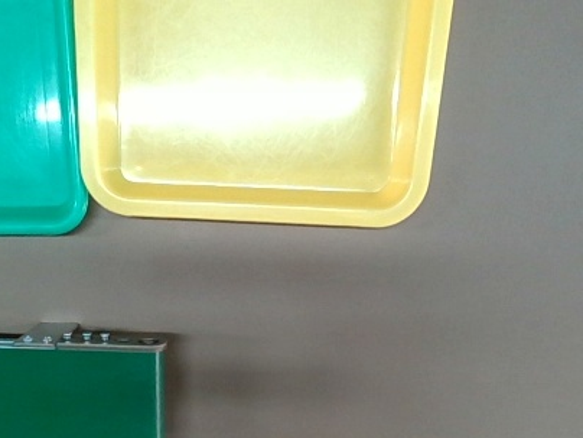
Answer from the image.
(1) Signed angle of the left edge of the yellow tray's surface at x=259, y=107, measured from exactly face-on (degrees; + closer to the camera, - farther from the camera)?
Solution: 0
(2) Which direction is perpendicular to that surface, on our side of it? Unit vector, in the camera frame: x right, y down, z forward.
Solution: [0.06, 0.08, -0.99]
